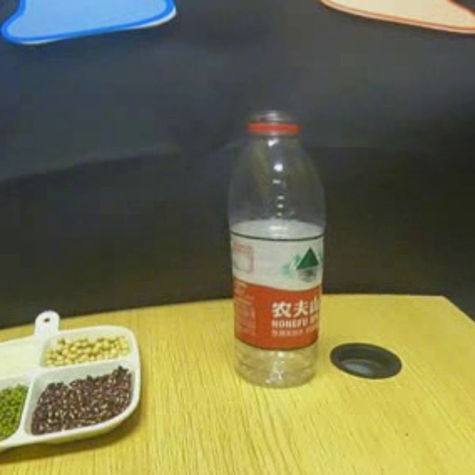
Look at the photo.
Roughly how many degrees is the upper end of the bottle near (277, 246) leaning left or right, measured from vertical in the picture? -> left by 1 degree
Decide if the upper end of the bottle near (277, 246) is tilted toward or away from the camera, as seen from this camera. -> toward the camera
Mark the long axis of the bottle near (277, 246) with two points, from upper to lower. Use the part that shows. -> (270, 111) and (275, 386)
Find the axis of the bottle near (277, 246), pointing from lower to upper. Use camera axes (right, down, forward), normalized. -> (-0.02, -0.99, -0.12)
